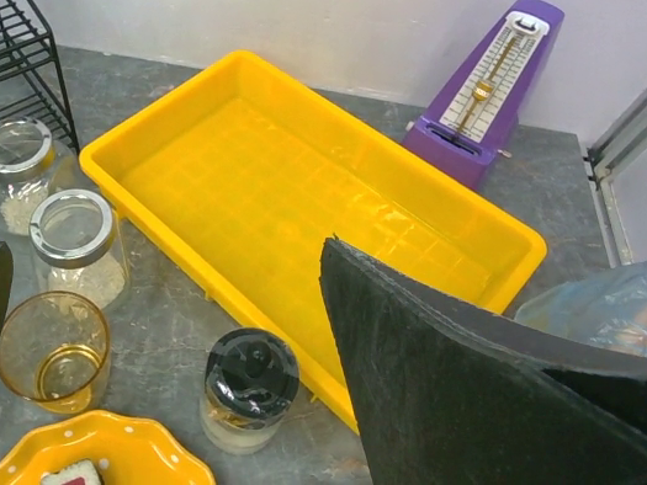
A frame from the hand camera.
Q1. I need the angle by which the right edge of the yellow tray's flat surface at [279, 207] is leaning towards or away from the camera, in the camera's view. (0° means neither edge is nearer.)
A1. away by 10°

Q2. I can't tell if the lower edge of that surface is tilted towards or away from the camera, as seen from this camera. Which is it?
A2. towards

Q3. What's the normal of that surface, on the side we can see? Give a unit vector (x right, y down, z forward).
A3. (0.21, -0.51, -0.83)

